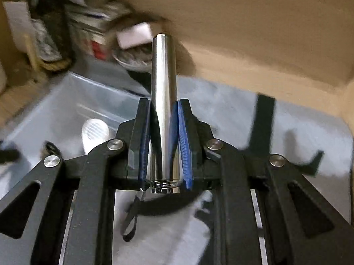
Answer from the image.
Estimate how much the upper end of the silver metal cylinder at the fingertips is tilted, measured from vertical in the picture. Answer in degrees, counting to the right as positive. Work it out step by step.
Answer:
Ends: upper (164,33); lower (162,193)
Result: 1
